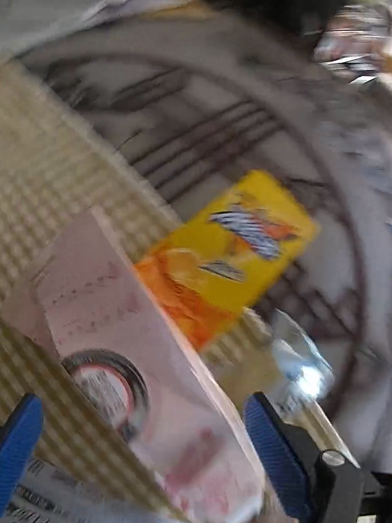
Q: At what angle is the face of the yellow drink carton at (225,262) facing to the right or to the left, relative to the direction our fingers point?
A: 3° to the right
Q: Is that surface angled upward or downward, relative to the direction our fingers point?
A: upward
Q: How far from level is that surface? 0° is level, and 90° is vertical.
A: 2°
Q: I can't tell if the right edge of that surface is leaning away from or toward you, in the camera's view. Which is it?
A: away from me
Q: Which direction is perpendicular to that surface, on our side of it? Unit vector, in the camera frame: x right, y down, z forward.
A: [0.21, -0.36, -0.91]
